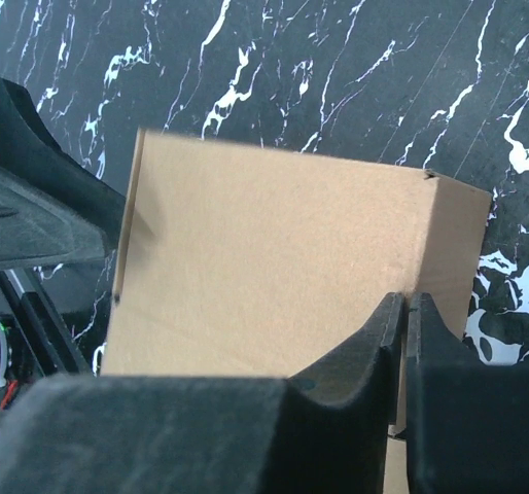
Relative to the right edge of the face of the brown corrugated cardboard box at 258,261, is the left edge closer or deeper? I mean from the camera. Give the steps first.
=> Normal (right, down, forward): [-0.74, -0.04, -0.68]
Result: Deeper.
